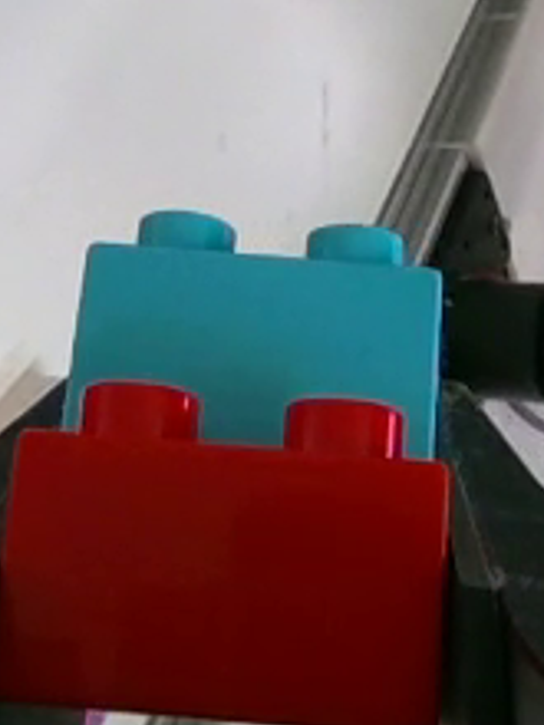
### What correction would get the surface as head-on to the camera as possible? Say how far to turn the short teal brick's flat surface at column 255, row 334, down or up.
Turn it down by 15°.

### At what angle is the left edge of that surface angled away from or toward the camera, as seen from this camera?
Away by 2°.

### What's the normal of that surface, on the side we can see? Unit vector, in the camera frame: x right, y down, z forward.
x=-0.02, y=-0.24, z=-0.97

